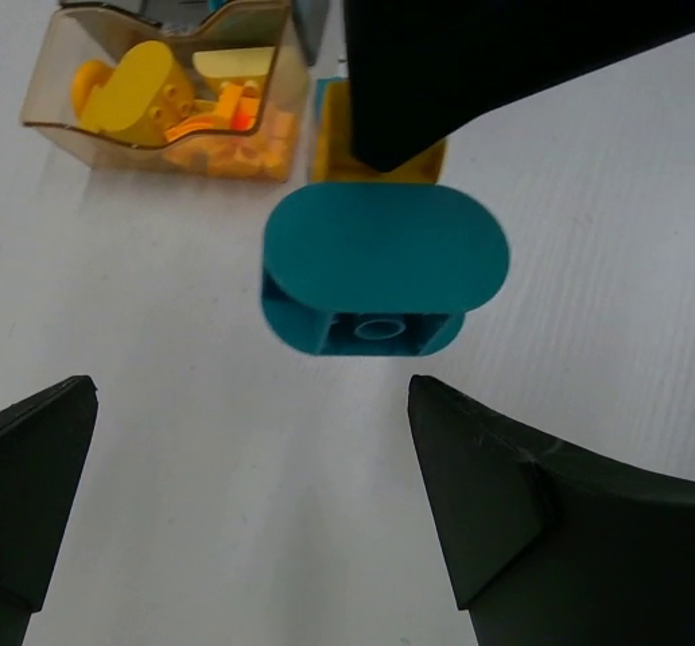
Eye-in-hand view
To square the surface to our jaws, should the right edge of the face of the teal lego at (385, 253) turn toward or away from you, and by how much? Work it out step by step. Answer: Normal (right, down, forward): (0.09, -0.38, -0.92)
Line between the fingertips: (0.99, -0.01, 0.15)
Result: Turn it away from me by 2°
